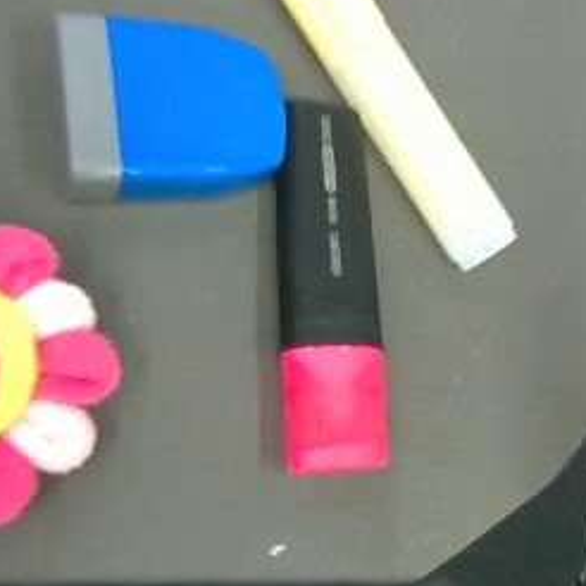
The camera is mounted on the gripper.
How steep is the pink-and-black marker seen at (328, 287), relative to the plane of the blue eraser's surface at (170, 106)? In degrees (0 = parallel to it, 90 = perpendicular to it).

3°

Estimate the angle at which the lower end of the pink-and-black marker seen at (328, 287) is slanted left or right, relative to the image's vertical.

right by 3°

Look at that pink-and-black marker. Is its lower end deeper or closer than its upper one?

closer

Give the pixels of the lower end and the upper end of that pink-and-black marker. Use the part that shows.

(338, 471) and (319, 101)

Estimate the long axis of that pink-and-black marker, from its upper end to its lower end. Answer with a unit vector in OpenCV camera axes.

(0.04, 0.96, -0.28)

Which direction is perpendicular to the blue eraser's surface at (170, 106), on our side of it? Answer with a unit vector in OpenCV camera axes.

(0.33, -0.22, -0.92)

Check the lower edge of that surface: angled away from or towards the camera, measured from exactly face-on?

towards

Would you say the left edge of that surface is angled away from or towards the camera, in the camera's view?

towards

